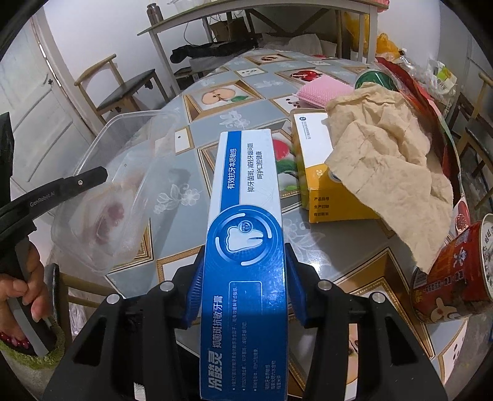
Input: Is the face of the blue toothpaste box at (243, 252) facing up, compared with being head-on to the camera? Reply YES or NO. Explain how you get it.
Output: Normal (right, down, forward): (-0.09, -0.56, -0.82)
Result: YES
